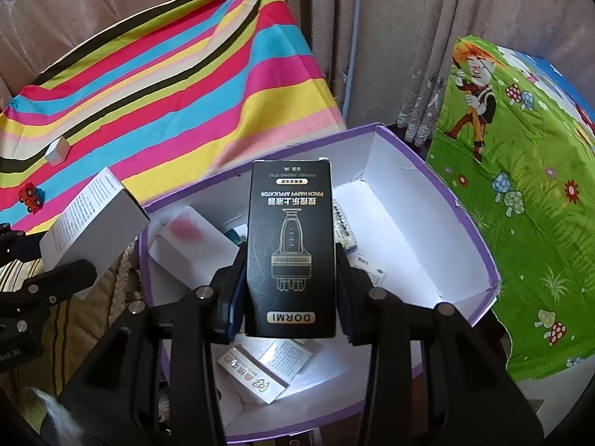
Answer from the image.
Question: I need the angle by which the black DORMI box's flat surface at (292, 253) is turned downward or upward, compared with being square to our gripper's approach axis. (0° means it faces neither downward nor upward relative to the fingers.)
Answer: 37 deg up

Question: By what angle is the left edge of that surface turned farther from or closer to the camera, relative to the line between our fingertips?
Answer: 2 deg farther

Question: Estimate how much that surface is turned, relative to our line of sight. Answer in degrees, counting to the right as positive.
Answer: -2

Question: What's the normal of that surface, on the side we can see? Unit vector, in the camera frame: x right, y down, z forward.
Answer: [-0.01, -0.23, -0.97]

